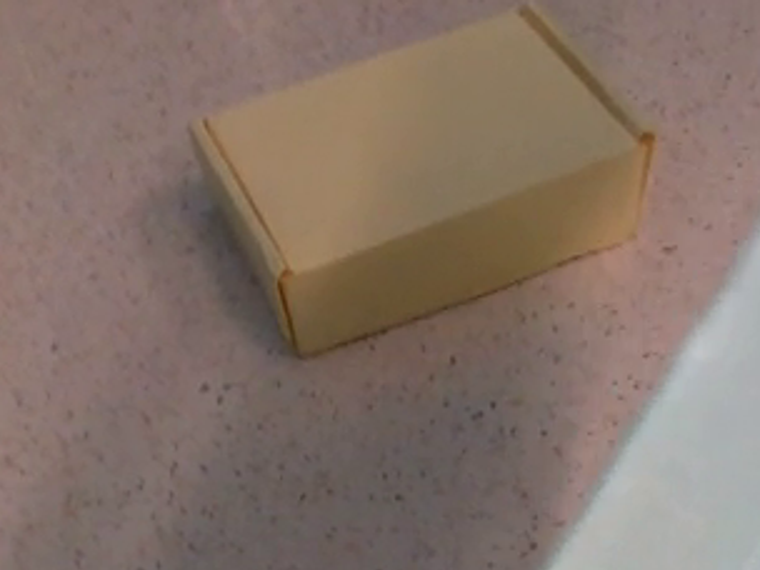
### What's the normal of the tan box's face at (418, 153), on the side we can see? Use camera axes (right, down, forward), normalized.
x=-0.09, y=-0.71, z=-0.70

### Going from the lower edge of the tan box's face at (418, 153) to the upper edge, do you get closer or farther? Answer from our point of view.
Farther.

